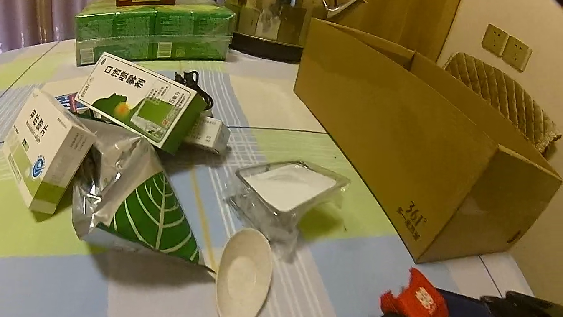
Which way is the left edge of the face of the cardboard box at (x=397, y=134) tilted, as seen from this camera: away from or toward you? Away from me.
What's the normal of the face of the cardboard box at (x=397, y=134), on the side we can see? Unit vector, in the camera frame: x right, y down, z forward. (-0.93, 0.00, -0.38)
